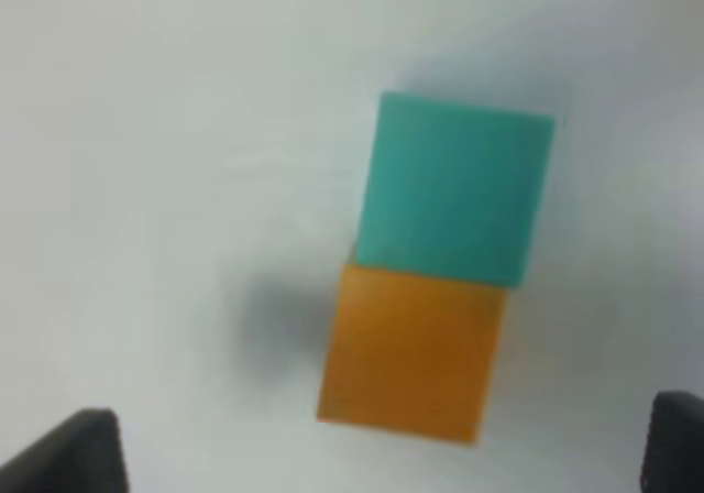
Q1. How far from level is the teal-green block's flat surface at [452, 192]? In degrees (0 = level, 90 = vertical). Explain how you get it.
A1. Normal (right, down, forward): [-0.04, 0.07, -1.00]
Up: [-0.06, 0.07, -1.00]
Result: 1°

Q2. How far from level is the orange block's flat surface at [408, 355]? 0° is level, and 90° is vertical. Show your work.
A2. Normal (right, down, forward): [-0.05, 0.12, -0.99]
Up: [-0.06, 0.07, -1.00]
Result: 3°

